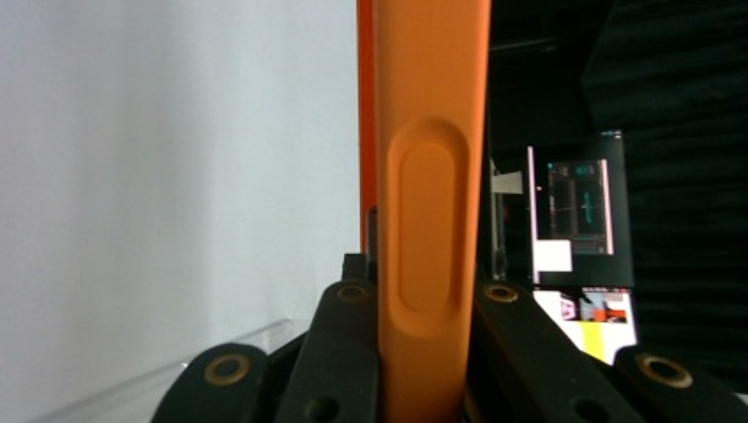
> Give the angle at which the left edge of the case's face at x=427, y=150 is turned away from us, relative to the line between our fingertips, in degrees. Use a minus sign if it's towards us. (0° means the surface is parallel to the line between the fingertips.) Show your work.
Normal (right, down, forward): x=0.00, y=0.35, z=-0.94
Line between the fingertips: x=1.00, y=0.01, z=0.01
Result: 0
